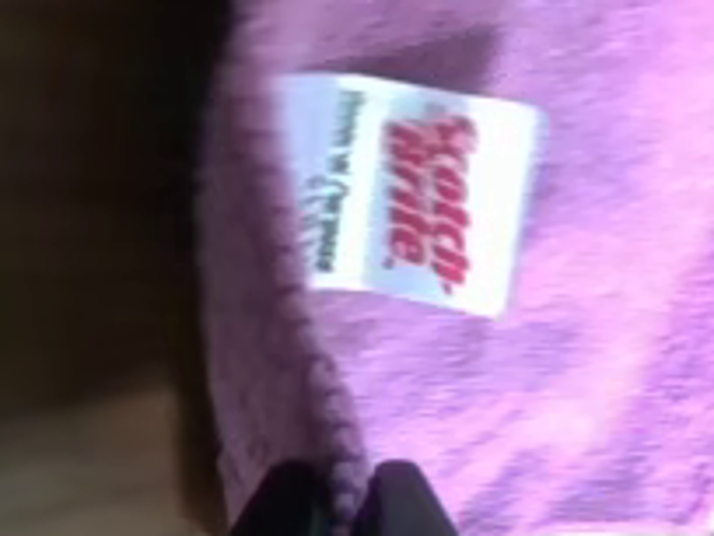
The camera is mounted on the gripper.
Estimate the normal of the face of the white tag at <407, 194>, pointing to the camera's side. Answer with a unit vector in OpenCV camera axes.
[0.70, 0.40, -0.60]
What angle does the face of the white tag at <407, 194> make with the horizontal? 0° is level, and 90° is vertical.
2°
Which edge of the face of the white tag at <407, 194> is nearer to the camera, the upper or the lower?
the upper edge
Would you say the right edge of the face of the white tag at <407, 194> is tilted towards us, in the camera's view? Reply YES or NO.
NO
